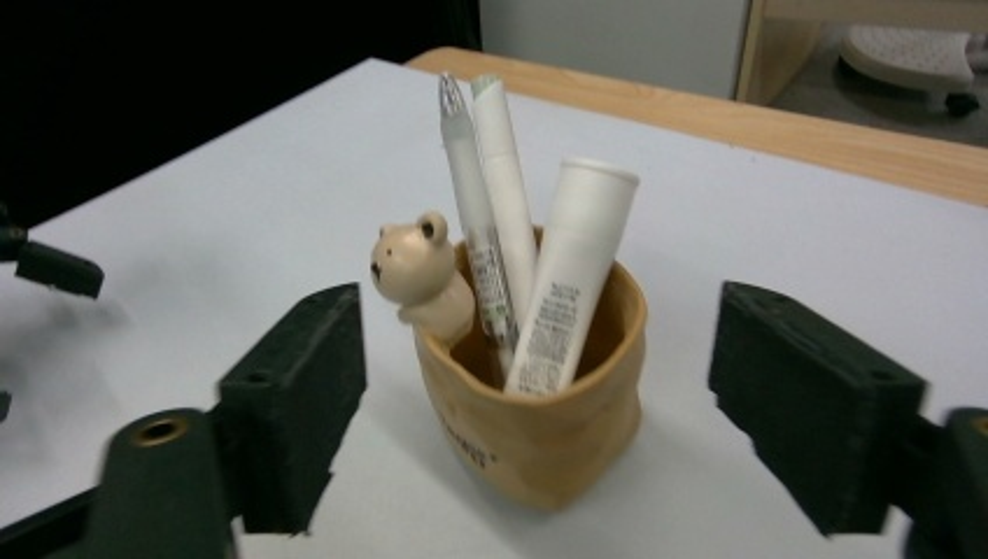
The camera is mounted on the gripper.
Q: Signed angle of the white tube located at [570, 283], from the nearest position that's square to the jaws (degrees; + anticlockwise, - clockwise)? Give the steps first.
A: Ends: upper [603, 164]; lower [537, 401]
Axis, lower to upper (right, down, forward): [0.26, -0.96, -0.07]
Fingers: [-0.01, -0.31, 0.95]
Result: -15
